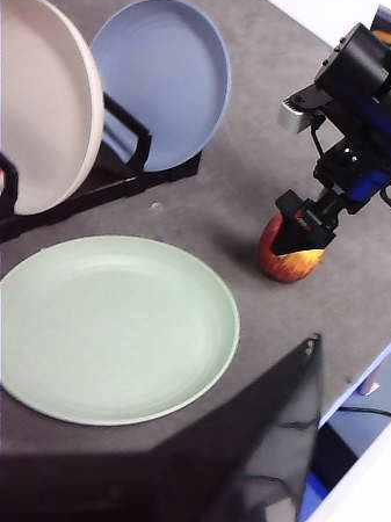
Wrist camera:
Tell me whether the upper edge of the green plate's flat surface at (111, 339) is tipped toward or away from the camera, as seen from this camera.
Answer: Away.
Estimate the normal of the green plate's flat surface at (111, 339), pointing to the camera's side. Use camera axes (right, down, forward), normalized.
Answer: (0.17, -0.66, -0.73)
